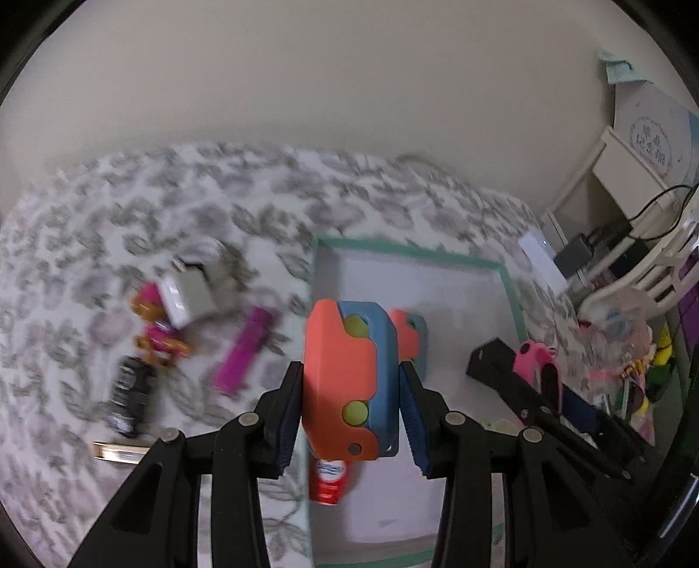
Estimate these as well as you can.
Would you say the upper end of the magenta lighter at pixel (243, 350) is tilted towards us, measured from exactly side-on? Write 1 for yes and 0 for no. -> 0
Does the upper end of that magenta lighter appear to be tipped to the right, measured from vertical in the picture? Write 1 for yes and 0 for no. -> 1
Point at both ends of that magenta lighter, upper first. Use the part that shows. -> (267, 310) and (221, 391)
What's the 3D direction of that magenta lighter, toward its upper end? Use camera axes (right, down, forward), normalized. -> x=0.37, y=-0.76, z=0.53
